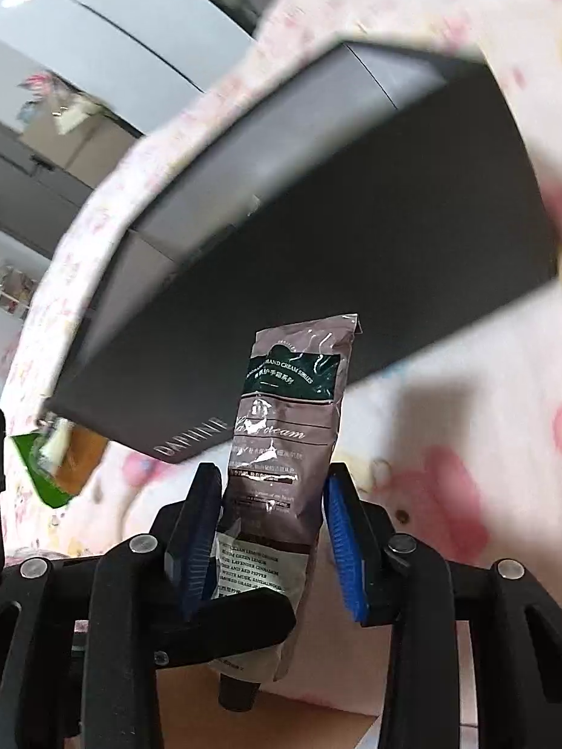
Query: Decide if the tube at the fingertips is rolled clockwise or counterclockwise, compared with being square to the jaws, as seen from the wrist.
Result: clockwise
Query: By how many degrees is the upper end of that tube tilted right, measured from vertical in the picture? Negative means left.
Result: 11
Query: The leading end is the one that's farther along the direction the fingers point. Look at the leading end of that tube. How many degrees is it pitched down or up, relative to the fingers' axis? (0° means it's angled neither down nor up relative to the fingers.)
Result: up by 62°
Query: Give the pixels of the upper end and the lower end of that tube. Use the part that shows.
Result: (308, 304) and (249, 606)
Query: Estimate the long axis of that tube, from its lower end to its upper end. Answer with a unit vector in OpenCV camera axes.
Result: x=0.19, y=-0.96, z=0.23
